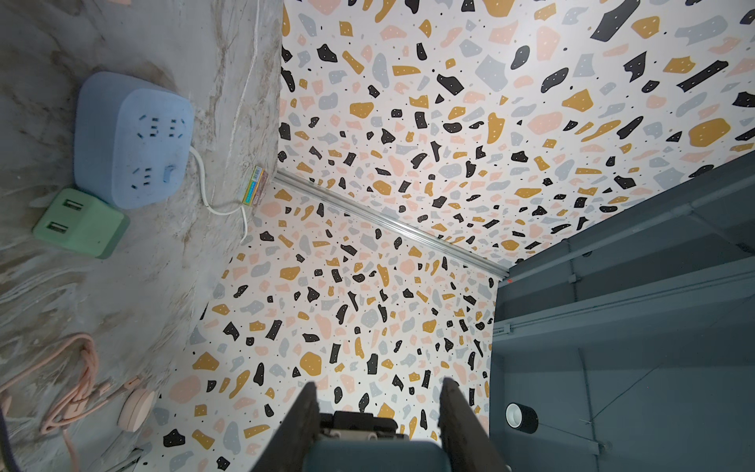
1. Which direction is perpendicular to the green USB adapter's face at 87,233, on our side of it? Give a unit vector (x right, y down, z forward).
x=0.94, y=0.32, z=0.08
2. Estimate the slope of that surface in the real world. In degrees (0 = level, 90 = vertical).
7 degrees
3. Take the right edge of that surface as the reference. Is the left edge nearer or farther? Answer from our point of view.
nearer
